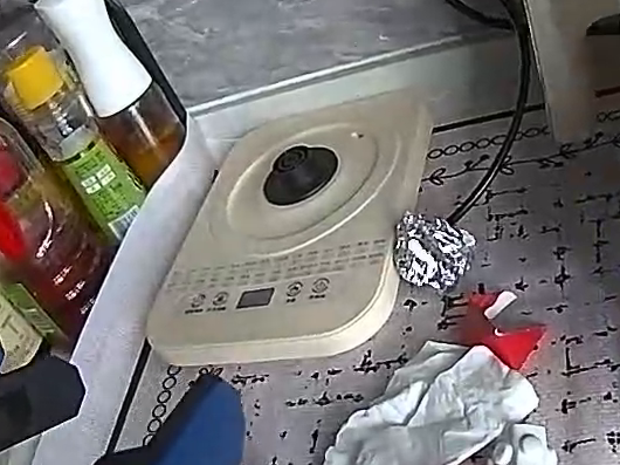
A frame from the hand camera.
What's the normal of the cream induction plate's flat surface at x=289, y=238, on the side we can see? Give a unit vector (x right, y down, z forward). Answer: x=-0.44, y=-0.69, z=-0.57
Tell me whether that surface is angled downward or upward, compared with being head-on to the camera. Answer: Up
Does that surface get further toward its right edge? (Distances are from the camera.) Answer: No
